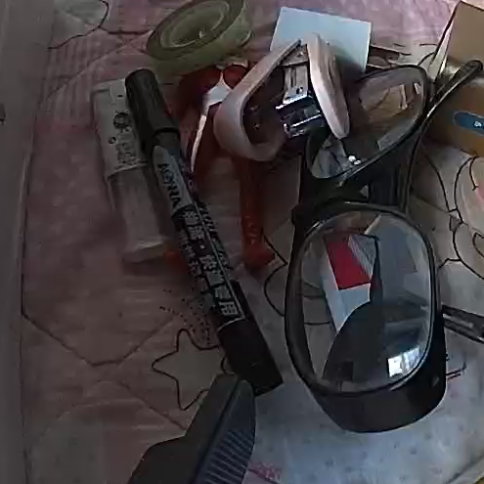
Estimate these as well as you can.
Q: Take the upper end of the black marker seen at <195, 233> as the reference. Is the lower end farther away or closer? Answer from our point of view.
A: closer
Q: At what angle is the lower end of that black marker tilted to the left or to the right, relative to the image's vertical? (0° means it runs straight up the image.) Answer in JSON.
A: {"direction": "right", "degrees": 22}
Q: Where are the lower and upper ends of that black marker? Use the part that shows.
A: <265, 393> and <135, 70>
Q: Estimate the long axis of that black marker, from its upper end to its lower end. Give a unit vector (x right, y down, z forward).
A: (0.38, 0.84, -0.40)
